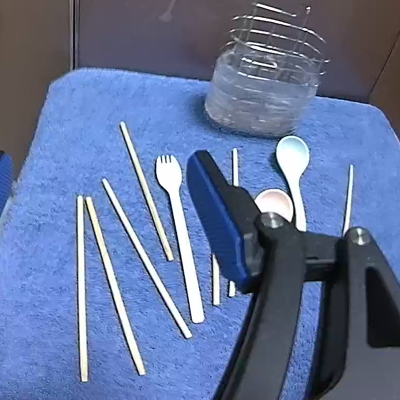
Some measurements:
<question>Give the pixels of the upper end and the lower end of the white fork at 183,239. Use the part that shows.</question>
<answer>165,154 and 198,323</answer>
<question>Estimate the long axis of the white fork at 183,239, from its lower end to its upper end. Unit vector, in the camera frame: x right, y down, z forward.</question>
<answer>[-0.24, -0.87, 0.43]</answer>
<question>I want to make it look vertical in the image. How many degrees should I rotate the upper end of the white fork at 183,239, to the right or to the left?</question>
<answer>turn it right by 11 degrees</answer>
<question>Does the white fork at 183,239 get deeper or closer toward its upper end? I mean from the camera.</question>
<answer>deeper</answer>
